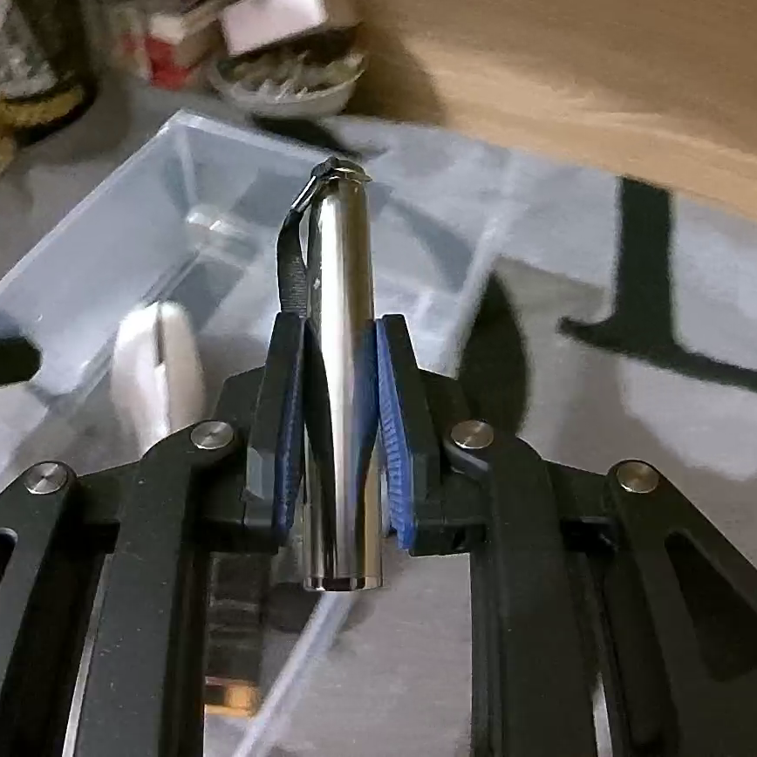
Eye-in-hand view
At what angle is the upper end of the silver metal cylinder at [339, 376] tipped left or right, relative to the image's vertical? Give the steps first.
Ends: upper [335, 159]; lower [343, 590]
Result: Left by 1°.
